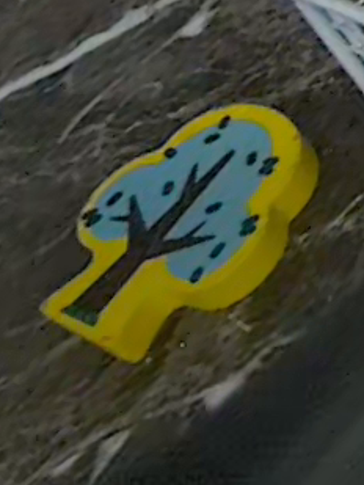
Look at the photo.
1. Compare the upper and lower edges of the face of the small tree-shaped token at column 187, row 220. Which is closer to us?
lower
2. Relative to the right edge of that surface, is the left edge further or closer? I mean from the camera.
further
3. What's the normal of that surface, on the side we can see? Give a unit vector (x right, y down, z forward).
x=-0.42, y=-0.36, z=-0.83
